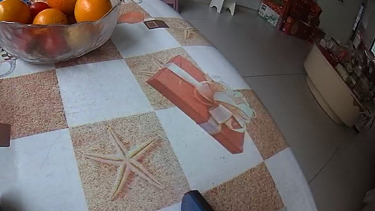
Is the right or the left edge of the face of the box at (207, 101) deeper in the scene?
right

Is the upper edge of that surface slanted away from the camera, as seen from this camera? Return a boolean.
true

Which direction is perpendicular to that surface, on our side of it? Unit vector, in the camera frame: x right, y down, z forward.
x=0.27, y=-0.64, z=-0.72

